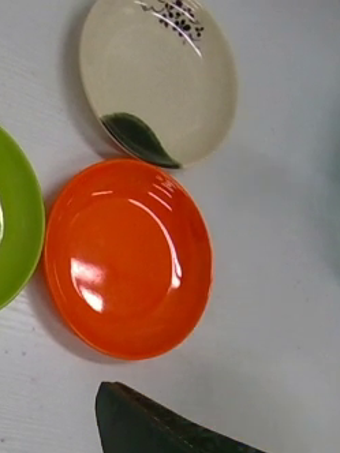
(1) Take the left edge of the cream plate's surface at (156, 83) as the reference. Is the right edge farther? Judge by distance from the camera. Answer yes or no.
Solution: yes
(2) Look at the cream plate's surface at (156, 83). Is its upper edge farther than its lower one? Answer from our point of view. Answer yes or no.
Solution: yes
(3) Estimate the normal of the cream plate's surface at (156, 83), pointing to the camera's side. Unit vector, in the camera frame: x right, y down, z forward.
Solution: (0.64, -0.21, -0.74)
